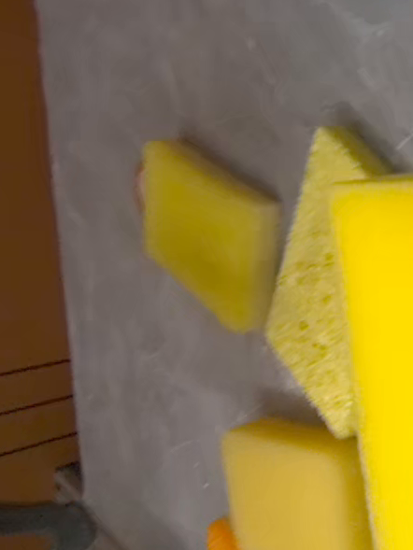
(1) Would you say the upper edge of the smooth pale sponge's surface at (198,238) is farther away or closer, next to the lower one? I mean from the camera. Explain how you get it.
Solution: Normal (right, down, forward): [-0.90, 0.14, -0.42]
Result: closer
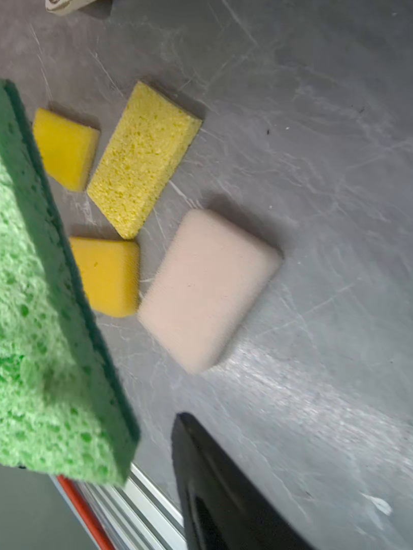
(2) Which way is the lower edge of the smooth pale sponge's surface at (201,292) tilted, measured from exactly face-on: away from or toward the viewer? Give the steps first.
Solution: Normal (right, down, forward): [-0.52, 0.09, -0.85]
Result: away
